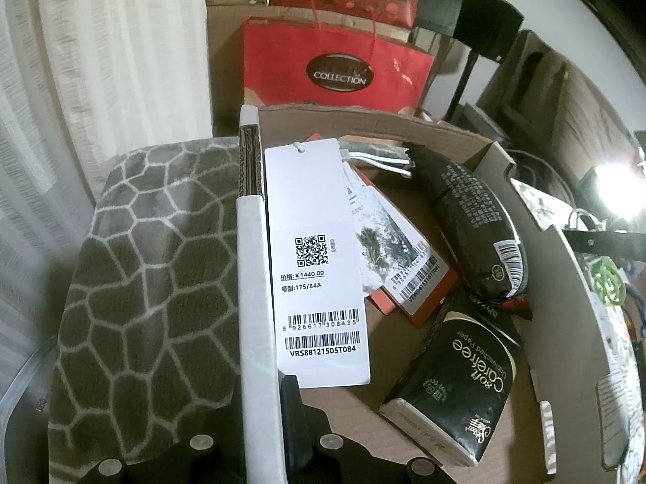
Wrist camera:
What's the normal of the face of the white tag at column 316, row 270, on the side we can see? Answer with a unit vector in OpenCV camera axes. x=-0.06, y=-0.35, z=-0.94
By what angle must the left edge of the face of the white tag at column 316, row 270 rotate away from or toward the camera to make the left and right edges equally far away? turn it 5 degrees toward the camera
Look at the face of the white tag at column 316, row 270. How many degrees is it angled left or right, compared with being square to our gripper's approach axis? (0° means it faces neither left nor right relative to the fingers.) 16 degrees left
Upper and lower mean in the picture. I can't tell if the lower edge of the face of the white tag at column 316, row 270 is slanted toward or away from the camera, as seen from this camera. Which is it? toward
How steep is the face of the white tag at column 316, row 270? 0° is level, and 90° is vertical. 22 degrees
